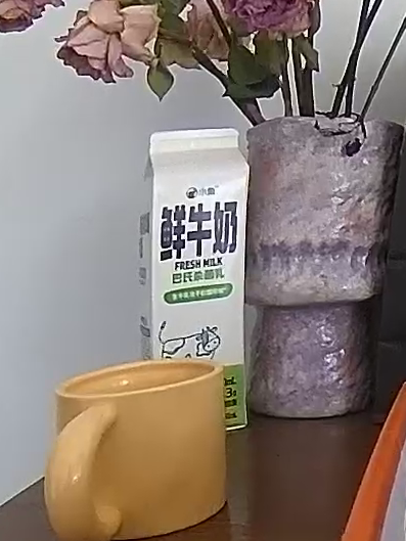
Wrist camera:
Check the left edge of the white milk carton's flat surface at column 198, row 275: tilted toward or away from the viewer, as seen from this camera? Toward the viewer
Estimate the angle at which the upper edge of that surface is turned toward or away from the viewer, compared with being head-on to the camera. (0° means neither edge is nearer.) Toward the viewer by 1 degree
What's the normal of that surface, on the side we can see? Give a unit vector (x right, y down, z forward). (0.21, 0.01, -0.98)
